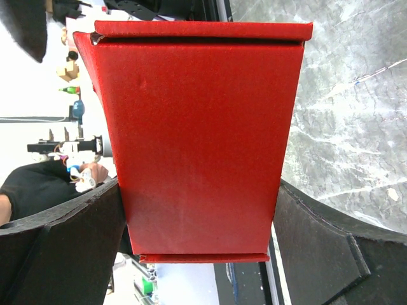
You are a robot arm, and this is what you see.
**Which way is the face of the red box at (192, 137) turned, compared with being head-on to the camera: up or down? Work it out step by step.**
Normal (right, down, forward): x=0.00, y=0.48, z=-0.88
Result: down

